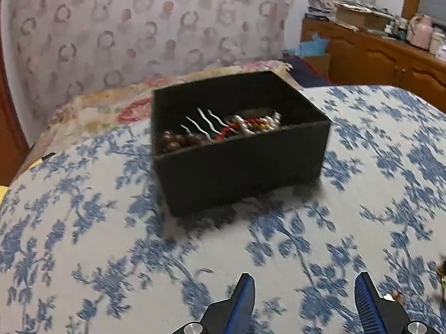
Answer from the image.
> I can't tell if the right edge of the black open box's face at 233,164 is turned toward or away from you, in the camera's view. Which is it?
Away.
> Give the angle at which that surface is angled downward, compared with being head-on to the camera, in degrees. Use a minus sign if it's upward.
38
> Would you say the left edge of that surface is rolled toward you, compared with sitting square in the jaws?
Yes.
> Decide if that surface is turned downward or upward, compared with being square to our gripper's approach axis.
Down.
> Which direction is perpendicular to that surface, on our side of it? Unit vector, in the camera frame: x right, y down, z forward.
(0.25, 0.59, -0.76)
